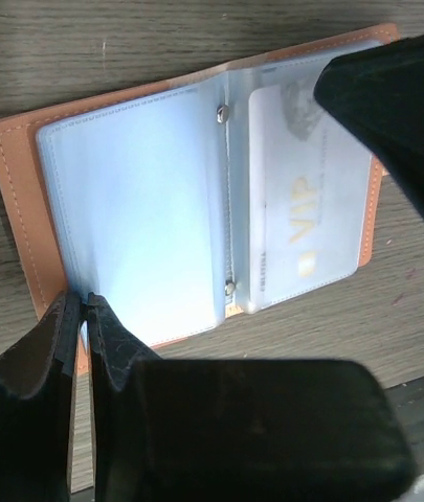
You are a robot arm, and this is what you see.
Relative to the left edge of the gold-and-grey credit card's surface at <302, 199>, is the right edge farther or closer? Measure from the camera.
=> farther
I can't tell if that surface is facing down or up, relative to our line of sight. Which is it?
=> down
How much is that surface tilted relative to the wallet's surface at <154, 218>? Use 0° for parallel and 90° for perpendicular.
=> 5°
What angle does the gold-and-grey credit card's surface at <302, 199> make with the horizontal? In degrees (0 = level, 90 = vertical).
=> 1°
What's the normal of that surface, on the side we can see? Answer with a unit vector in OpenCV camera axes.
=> (0.55, 0.37, -0.75)
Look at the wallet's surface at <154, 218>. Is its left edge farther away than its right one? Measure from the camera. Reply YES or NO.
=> NO
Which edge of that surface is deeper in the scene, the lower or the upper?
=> lower
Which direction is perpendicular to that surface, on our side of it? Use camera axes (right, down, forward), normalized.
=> (0.48, 0.39, -0.79)
